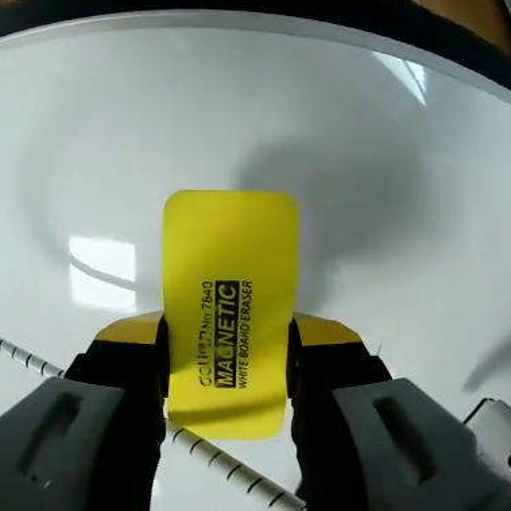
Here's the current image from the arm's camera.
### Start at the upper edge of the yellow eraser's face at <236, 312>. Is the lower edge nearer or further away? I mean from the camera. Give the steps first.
Normal (right, down, forward): (0.10, 0.10, -0.99)
Result: Further away.

